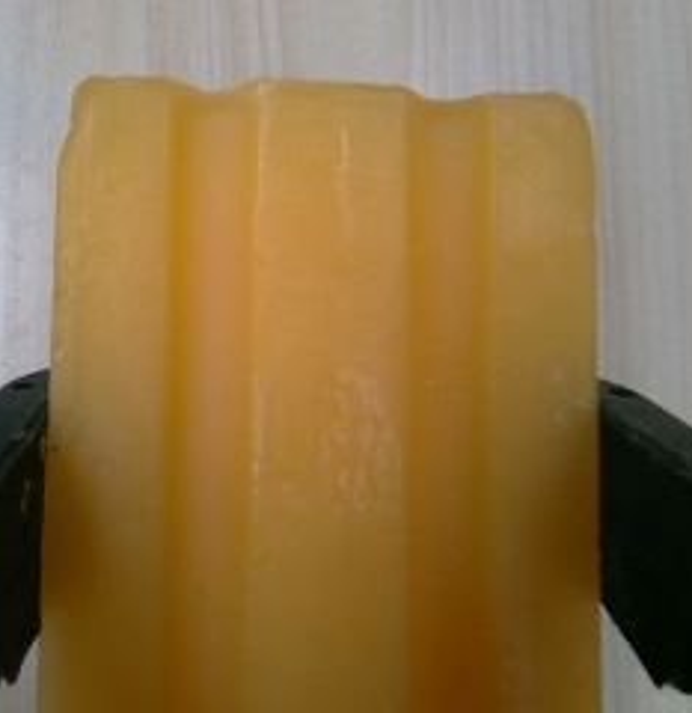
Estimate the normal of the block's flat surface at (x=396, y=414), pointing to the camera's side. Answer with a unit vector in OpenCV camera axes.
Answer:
x=0.25, y=-0.06, z=-0.97
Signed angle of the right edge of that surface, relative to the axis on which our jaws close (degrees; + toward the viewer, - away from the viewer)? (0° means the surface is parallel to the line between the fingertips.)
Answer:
-5
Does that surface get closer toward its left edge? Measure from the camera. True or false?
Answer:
True
